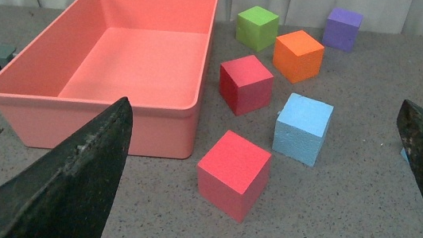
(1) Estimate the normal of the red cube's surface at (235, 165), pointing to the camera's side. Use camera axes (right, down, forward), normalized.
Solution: (0.01, -0.67, -0.74)
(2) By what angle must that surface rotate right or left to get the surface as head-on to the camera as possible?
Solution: Turn it left by 4 degrees.
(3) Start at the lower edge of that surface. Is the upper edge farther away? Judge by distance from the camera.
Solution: Yes.
